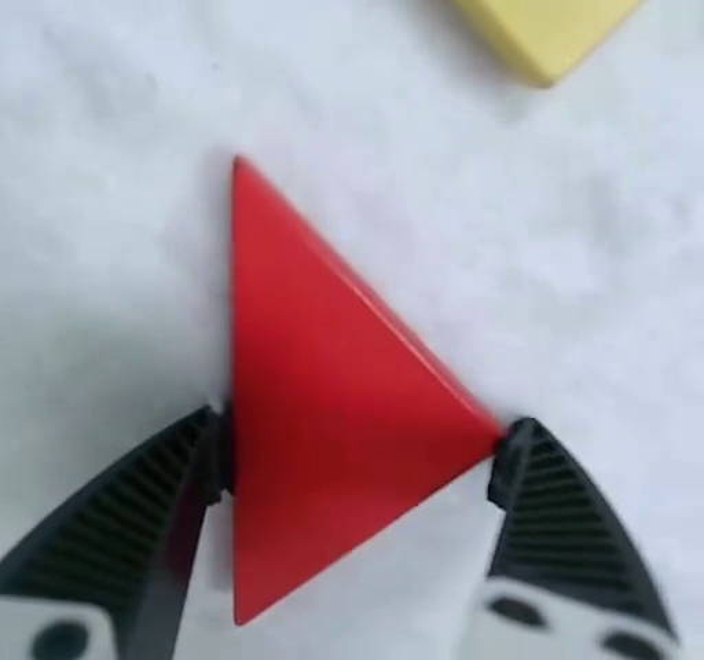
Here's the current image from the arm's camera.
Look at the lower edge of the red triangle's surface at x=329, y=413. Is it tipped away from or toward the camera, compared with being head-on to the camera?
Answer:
Away
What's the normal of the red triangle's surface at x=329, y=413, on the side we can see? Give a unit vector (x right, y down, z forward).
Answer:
[0.02, 0.44, -0.90]
